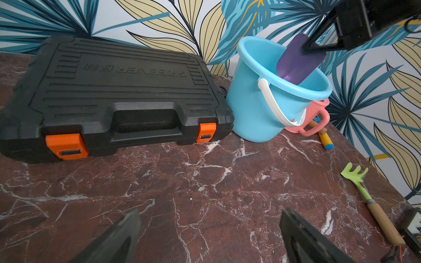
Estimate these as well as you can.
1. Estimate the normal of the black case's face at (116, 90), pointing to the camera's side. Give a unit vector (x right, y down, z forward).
[0.28, -0.64, -0.72]
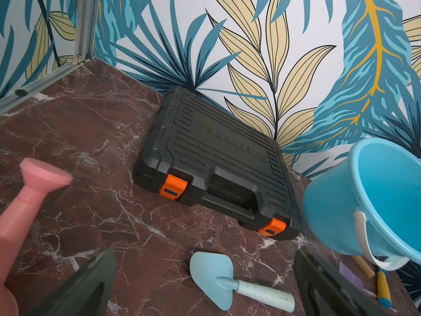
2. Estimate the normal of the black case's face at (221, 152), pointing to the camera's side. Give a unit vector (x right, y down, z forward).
[0.51, -0.60, -0.62]
